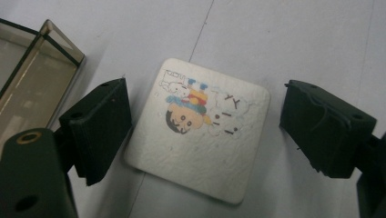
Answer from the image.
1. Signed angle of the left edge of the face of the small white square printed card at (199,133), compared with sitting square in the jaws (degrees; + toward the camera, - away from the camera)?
2
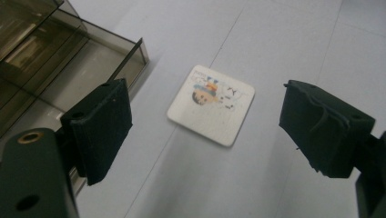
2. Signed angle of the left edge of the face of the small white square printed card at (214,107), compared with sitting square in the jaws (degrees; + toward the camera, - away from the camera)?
-1
